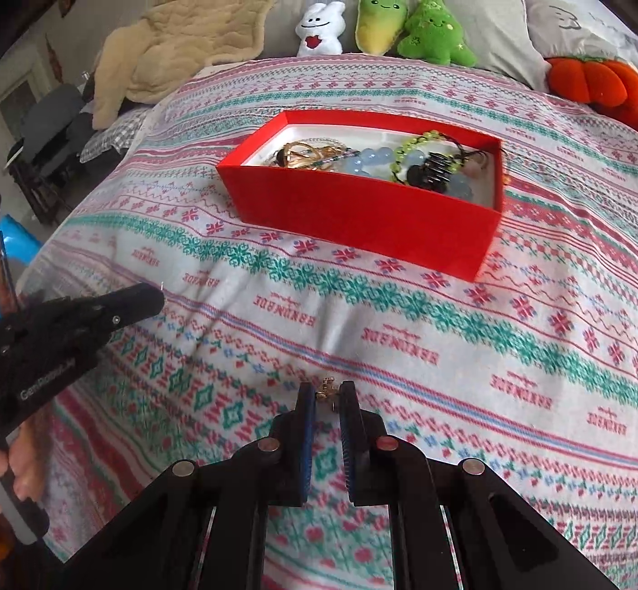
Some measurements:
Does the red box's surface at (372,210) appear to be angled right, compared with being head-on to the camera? no
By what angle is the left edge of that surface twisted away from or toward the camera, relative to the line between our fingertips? away by 25 deg
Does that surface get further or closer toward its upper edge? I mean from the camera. closer
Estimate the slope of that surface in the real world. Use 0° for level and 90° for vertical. 87 deg
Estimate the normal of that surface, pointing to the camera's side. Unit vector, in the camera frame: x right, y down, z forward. (-0.44, 0.79, -0.42)
